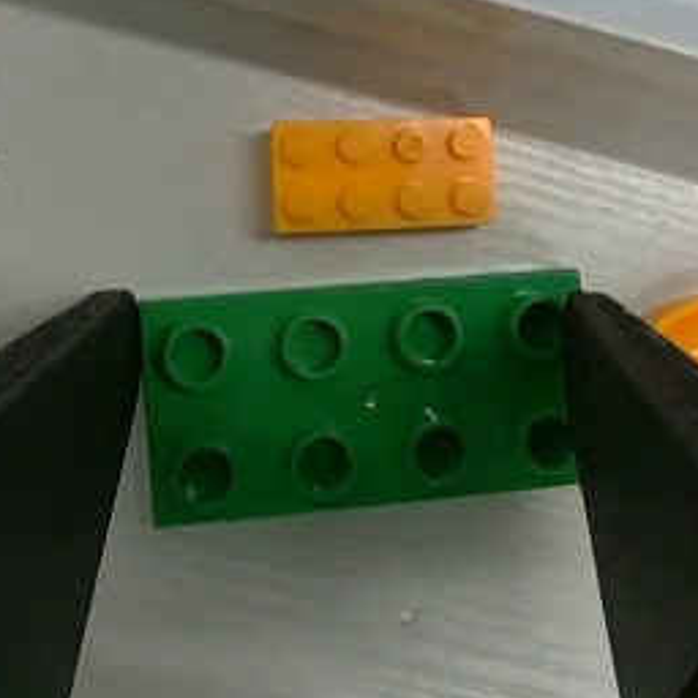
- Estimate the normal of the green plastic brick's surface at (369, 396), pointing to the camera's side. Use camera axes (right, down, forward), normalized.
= (0.04, 0.14, -0.99)
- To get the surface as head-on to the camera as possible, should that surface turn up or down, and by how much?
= Turn it 11° up
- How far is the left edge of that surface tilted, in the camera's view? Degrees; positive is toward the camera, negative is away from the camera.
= 4
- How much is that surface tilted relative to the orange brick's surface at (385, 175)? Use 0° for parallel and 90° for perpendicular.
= 5°
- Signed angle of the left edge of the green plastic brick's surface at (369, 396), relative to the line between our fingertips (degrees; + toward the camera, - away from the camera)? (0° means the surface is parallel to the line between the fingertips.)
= 6
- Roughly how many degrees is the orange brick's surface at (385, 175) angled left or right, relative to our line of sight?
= 8° right
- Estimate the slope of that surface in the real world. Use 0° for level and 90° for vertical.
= 2°
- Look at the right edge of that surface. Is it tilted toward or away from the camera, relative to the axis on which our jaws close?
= Away from the camera
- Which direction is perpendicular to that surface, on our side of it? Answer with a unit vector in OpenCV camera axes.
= (0.10, 0.08, -0.99)
